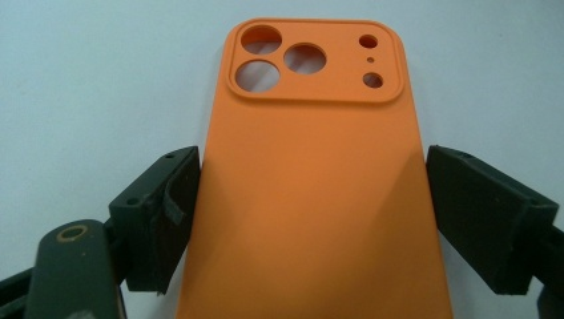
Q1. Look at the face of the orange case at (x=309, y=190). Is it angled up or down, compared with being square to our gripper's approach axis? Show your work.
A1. Normal (right, down, forward): x=-0.03, y=-0.40, z=-0.92
Fingers: x=0.00, y=-0.32, z=0.95
Result: Up

